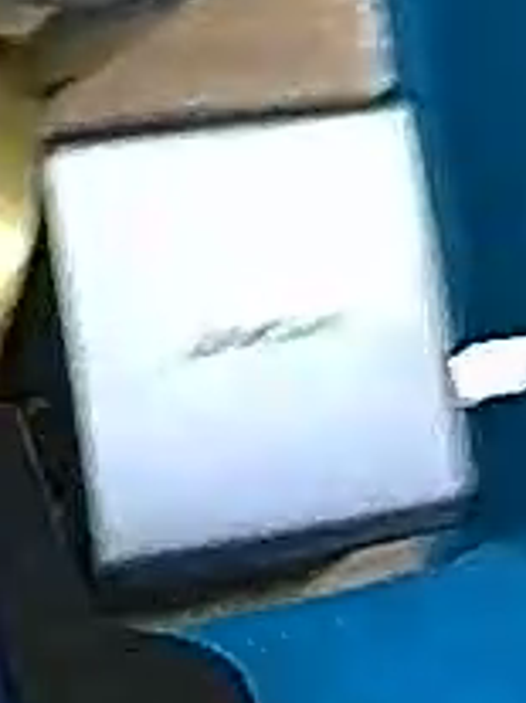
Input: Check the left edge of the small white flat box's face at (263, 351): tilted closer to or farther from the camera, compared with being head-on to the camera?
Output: closer
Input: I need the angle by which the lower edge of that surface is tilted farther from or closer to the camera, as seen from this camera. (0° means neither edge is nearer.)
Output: closer by 5 deg
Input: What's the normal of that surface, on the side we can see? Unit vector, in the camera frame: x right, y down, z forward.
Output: x=0.42, y=-0.08, z=-0.91
